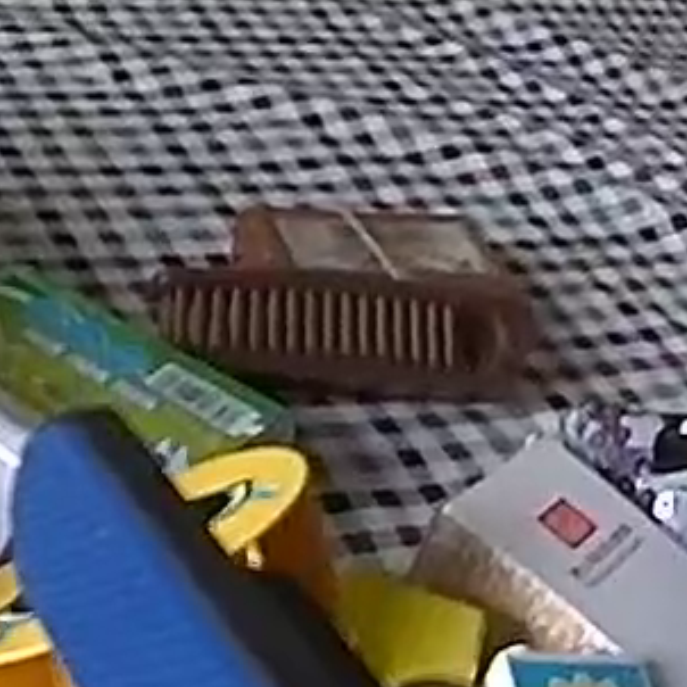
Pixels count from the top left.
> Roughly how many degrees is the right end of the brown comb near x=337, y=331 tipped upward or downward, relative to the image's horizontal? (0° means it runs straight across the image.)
6 degrees down
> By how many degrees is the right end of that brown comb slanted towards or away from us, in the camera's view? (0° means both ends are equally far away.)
23 degrees away
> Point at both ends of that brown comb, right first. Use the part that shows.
x=525, y=348 and x=147, y=310
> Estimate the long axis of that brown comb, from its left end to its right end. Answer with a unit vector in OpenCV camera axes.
(0.92, 0.11, 0.38)
